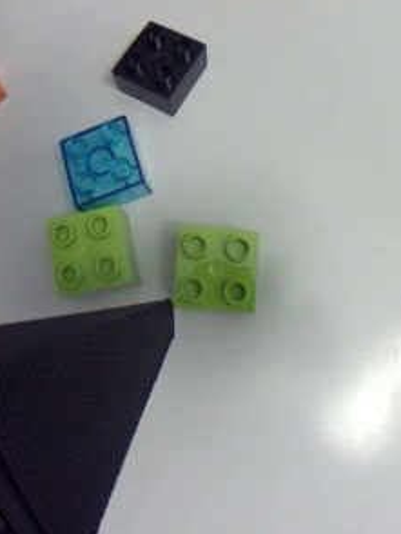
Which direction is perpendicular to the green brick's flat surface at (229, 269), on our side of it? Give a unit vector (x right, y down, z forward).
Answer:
(-0.08, -0.08, -0.99)
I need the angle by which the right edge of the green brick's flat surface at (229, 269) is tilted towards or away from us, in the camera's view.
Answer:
Towards us by 1 degree
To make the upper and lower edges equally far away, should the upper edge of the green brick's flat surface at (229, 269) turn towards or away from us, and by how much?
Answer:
Turn it towards us by 4 degrees
